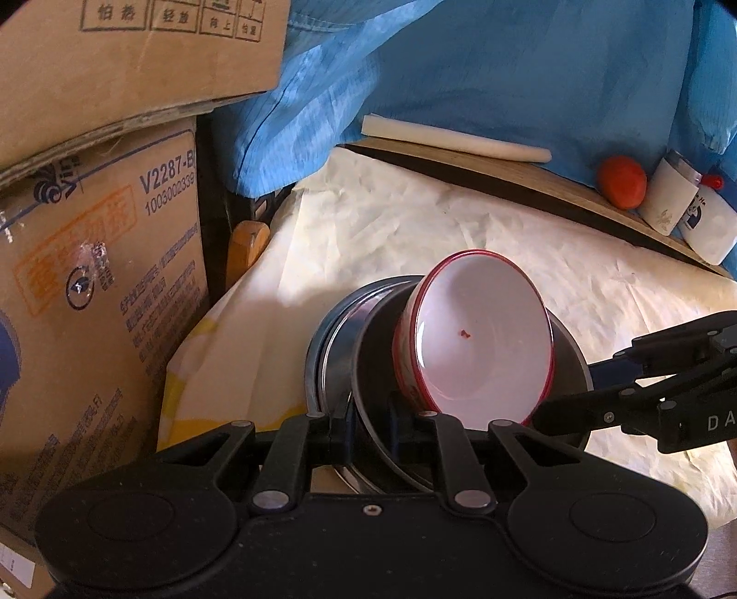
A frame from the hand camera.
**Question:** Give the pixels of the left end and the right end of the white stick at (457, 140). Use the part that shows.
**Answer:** (361, 127) and (550, 163)

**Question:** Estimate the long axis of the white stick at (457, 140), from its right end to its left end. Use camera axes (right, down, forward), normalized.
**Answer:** (-0.99, -0.03, -0.14)

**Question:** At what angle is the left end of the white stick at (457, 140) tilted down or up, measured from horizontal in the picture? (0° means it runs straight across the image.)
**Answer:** 11 degrees up.

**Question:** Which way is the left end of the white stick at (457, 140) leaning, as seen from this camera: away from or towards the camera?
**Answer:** Towards the camera.

